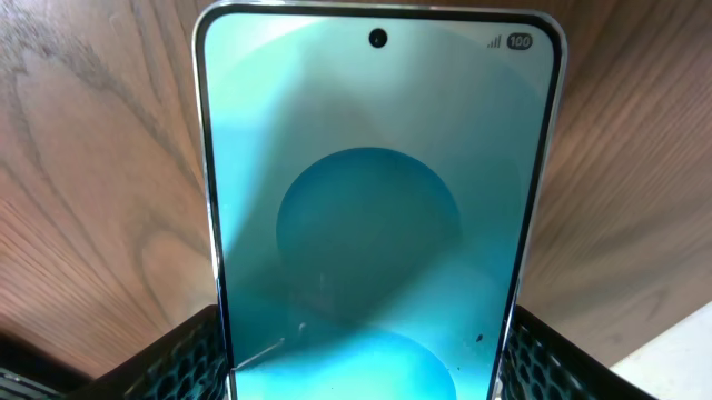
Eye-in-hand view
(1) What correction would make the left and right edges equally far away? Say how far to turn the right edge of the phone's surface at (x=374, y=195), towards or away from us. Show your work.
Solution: Normal (right, down, forward): [-0.05, 0.30, -0.95]
Result: 0 degrees
